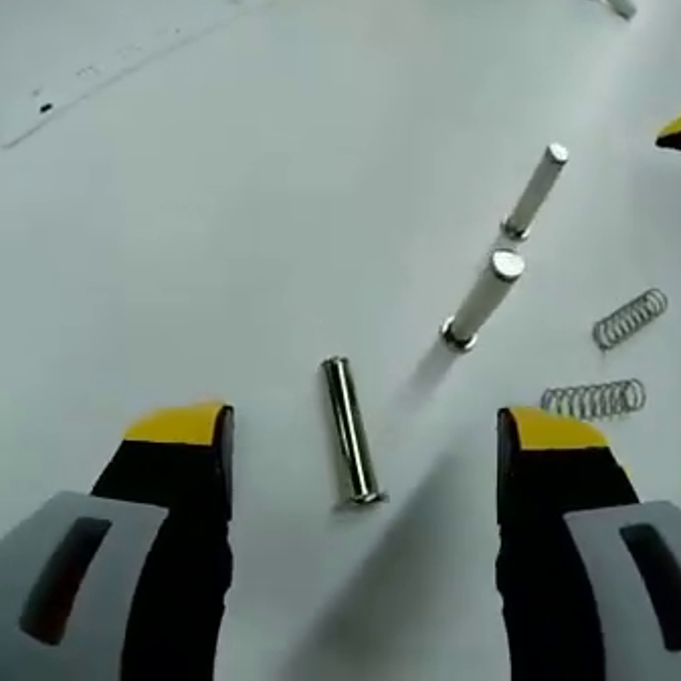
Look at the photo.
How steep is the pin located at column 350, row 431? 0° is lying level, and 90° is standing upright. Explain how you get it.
Ends: lower column 367, row 504; upper column 334, row 357
Axis, upper to lower (right, down, forward): [0.18, 0.87, -0.45]
Up: [0.06, -0.39, -0.92]
Result: 5°

